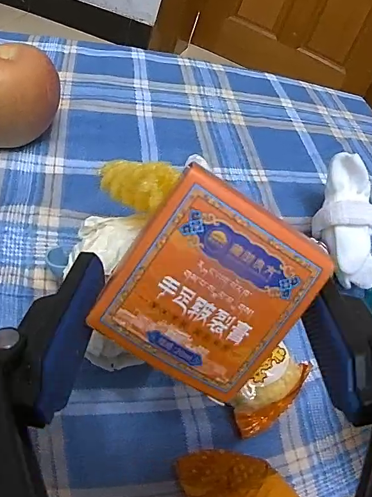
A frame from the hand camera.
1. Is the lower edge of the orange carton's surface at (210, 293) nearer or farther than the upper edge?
Farther.
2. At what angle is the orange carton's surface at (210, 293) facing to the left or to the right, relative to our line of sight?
4 deg right.
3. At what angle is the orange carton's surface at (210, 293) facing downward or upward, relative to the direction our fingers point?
18 deg up.
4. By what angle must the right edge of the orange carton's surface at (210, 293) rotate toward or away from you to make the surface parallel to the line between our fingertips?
Turn it 2 deg toward me.
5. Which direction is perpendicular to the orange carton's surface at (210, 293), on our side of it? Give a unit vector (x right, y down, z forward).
(0.01, 0.18, -0.98)
